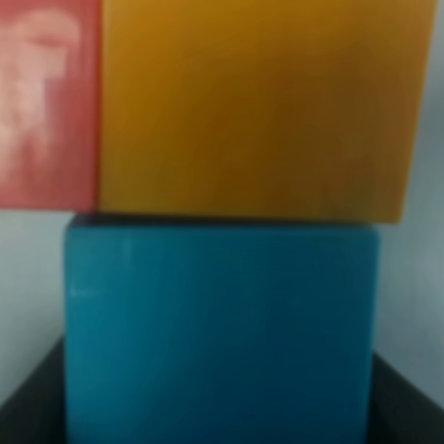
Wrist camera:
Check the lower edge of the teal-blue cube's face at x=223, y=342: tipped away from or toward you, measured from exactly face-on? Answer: Away
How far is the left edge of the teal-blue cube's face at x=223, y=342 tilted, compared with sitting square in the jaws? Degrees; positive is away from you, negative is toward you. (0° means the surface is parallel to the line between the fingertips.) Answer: 0
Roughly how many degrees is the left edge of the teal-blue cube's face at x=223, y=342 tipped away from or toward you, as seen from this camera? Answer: Toward by 7°
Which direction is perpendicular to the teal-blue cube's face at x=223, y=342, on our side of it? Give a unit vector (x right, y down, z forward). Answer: x=0.10, y=0.24, z=-0.96
